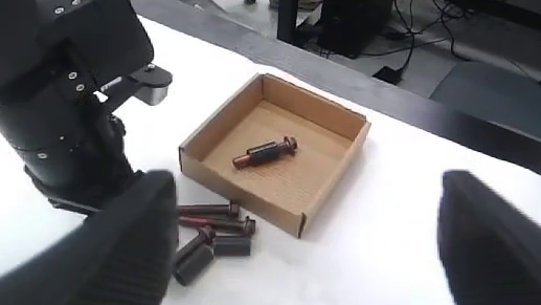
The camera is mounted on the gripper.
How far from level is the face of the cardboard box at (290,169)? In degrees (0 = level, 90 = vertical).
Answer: 0 degrees
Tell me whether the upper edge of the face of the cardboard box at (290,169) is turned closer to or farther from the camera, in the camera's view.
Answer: farther
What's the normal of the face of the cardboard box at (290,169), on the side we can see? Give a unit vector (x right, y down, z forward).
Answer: [0.06, -0.66, -0.75]
